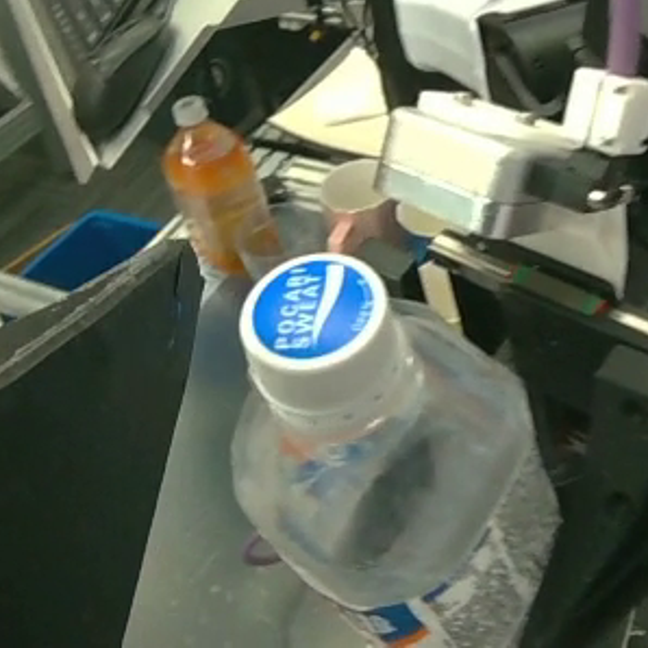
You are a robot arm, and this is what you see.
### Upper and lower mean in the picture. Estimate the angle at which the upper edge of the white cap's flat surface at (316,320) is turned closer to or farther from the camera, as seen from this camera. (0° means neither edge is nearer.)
farther by 36 degrees

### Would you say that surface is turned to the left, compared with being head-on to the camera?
yep

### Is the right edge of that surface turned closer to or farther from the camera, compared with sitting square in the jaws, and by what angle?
closer by 4 degrees

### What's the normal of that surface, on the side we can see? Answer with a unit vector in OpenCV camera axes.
(-0.17, -0.57, -0.80)

